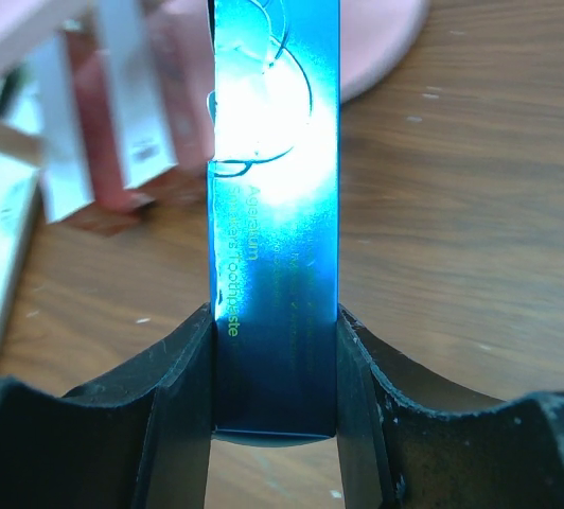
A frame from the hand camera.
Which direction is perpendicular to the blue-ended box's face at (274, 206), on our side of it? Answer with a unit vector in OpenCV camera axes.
(-0.05, 0.00, -1.00)
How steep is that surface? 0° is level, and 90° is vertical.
23°
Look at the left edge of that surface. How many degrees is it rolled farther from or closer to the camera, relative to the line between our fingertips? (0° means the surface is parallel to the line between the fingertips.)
Farther by 3°
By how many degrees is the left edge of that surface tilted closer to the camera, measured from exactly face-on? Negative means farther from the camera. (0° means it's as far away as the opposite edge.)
-4
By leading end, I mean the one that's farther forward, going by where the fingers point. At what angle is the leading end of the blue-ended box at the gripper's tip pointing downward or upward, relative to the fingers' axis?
Up by 41°
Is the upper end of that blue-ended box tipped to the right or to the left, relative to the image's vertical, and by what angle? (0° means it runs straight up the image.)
Left by 1°
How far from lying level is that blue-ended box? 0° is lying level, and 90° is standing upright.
11°
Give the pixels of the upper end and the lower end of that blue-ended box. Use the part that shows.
(271, 0) and (277, 442)
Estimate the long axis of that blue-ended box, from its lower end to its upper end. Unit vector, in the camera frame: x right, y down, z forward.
(-0.01, -1.00, 0.00)
